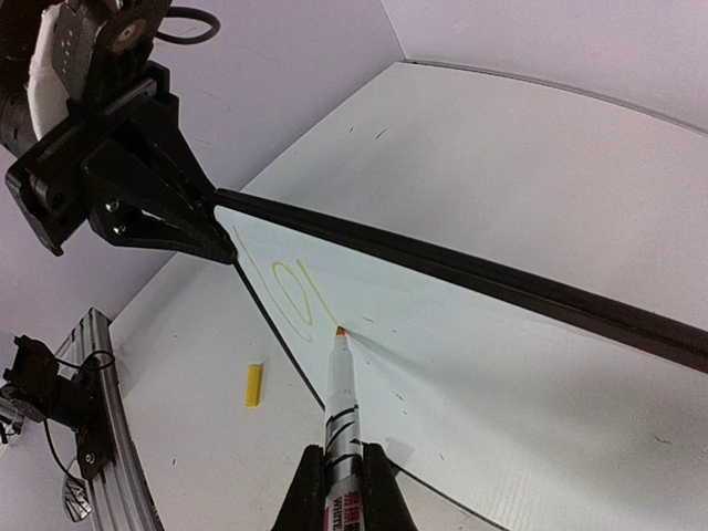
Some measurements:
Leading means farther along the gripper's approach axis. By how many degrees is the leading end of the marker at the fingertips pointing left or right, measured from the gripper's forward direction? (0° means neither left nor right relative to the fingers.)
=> left by 1°
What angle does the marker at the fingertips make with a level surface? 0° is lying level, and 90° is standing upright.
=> 25°
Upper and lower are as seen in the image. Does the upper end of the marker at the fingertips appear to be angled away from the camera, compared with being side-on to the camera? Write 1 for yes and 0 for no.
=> 1
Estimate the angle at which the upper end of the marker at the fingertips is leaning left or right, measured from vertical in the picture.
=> left by 1°
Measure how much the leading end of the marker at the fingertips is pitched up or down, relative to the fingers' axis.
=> down by 3°
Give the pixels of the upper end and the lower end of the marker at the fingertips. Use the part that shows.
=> <341, 326> and <343, 530>
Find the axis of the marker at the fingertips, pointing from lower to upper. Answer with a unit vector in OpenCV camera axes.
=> (-0.03, -0.39, 0.92)
